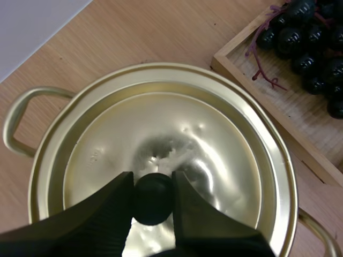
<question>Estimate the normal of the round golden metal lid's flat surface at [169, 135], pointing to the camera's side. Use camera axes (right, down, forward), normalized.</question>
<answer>(-0.08, -0.03, -1.00)</answer>
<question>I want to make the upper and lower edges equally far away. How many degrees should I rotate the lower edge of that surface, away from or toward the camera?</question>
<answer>0°</answer>
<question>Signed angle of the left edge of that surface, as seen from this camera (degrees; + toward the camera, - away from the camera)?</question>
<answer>-5</answer>
